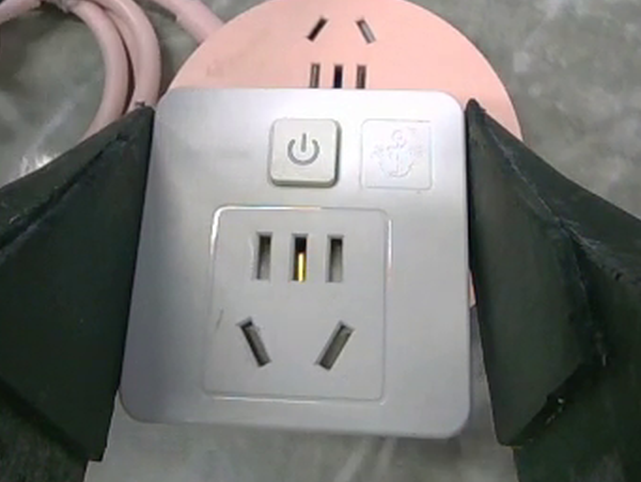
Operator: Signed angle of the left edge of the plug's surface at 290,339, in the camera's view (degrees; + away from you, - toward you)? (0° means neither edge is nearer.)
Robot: -1
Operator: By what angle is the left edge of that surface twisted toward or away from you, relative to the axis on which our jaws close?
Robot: 4° toward
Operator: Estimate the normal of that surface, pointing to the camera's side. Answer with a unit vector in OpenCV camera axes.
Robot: (0.05, -0.10, -0.99)
